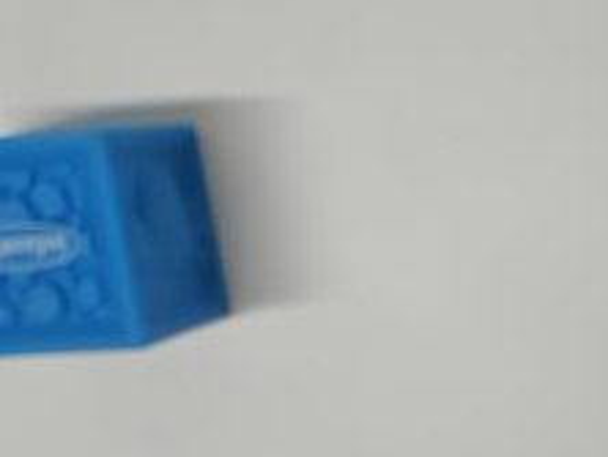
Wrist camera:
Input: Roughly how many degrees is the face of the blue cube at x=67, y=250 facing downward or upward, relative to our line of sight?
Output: 7° down
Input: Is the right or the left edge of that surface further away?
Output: Left
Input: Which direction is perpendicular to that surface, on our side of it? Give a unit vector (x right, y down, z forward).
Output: [-0.37, 0.07, -0.93]
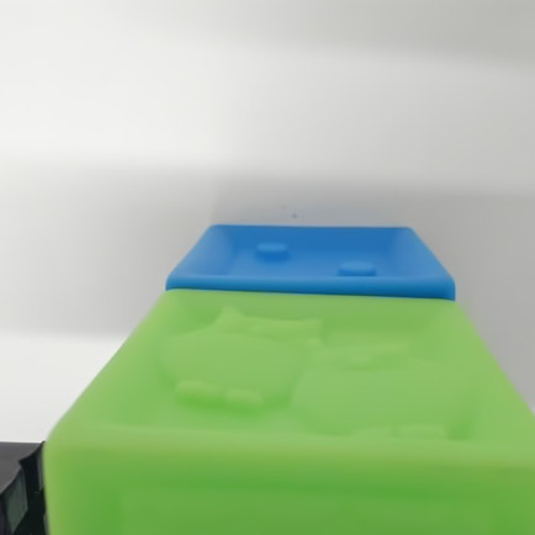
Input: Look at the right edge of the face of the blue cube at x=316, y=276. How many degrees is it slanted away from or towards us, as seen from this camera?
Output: 3° away
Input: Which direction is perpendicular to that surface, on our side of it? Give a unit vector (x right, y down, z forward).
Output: [-0.01, -0.97, -0.24]
